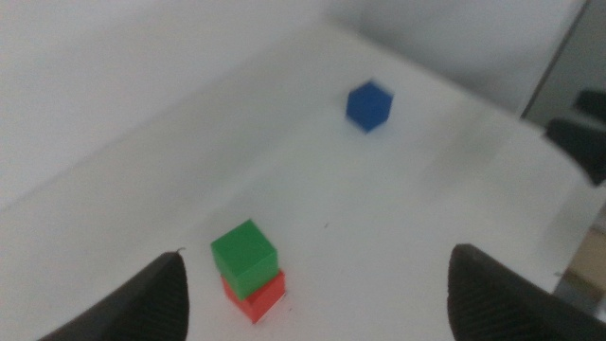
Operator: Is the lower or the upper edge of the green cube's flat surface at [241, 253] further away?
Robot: upper
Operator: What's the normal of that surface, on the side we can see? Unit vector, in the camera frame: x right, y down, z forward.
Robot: x=-0.04, y=-0.60, z=-0.80
